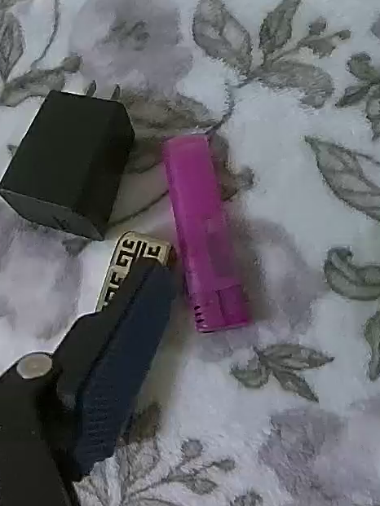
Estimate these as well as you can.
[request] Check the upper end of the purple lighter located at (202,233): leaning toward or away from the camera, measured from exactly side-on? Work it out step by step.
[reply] Ends: upper (184,134); lower (224,331)
Axis, lower to upper (right, down, forward): (-0.17, -0.93, 0.33)
Result: Away from the camera.
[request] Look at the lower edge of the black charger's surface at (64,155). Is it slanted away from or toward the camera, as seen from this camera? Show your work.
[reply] Normal (right, down, forward): (-0.14, -0.36, -0.92)
Result: Toward the camera.
